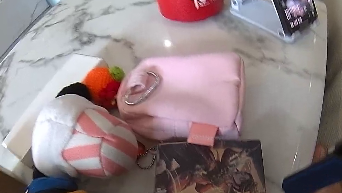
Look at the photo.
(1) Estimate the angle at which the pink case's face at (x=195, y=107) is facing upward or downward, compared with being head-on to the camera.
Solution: upward by 37°
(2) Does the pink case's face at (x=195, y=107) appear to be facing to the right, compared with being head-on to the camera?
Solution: no
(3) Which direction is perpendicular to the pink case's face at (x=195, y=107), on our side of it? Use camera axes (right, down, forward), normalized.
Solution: x=-0.30, y=-0.62, z=-0.73
